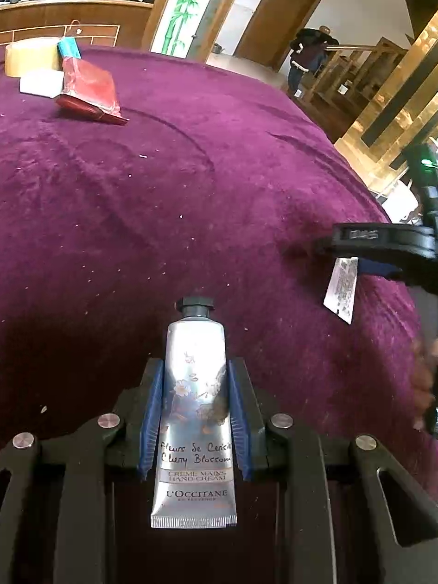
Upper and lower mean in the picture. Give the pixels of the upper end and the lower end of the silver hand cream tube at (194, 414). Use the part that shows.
(195, 297) and (192, 529)
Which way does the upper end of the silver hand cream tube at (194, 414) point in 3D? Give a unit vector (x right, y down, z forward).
x=-0.03, y=-0.88, z=0.48
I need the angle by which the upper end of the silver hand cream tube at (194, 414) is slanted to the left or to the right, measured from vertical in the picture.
To the right by 1 degree
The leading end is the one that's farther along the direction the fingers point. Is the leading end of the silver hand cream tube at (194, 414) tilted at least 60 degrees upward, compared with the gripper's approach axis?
No
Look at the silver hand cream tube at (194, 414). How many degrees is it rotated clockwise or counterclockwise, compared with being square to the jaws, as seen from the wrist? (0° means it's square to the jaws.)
Clockwise by 1 degree
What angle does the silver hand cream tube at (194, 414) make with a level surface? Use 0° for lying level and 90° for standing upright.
0 degrees
